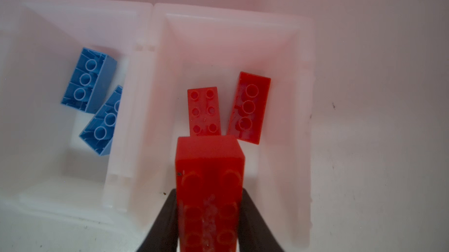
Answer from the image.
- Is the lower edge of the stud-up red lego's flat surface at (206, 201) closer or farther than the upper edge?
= farther
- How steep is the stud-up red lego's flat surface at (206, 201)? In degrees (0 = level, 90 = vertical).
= 25°
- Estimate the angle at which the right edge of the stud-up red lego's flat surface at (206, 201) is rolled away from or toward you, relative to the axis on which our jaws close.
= away from me by 3°
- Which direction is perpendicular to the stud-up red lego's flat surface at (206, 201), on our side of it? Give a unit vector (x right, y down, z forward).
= x=0.17, y=0.35, z=-0.92
